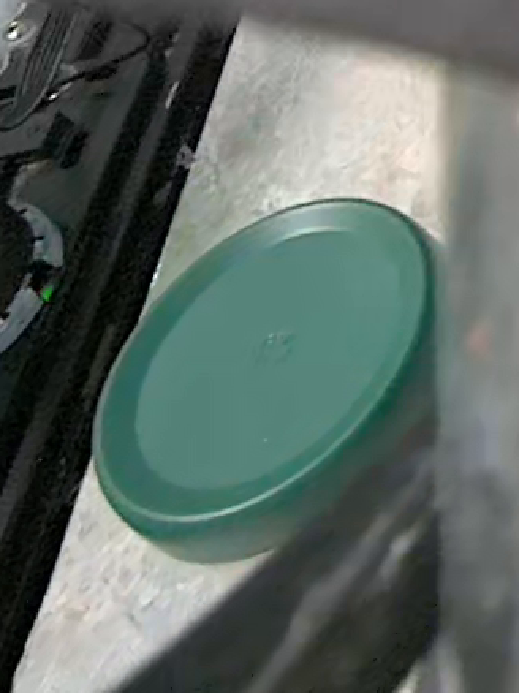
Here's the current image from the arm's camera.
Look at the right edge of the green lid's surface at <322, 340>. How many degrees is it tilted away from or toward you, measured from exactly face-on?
21° toward

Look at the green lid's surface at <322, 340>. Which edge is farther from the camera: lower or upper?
upper

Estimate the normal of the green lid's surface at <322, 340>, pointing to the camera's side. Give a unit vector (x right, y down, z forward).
(-0.36, -0.36, -0.86)

